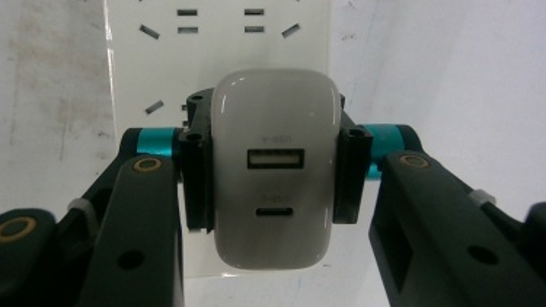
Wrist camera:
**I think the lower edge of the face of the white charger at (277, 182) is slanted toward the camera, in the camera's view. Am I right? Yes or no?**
no

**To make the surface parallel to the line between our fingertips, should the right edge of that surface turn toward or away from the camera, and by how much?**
turn it away from the camera by 1°

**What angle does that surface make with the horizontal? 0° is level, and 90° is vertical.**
6°

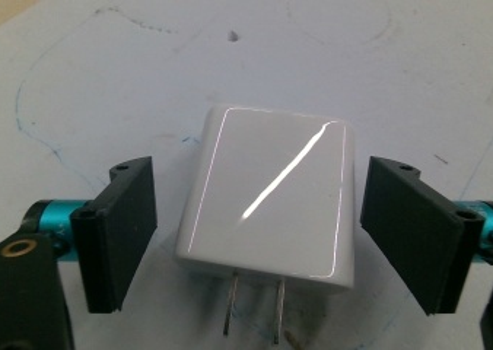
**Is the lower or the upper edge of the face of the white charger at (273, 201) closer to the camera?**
lower

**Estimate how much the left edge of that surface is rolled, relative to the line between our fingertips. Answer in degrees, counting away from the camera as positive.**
1

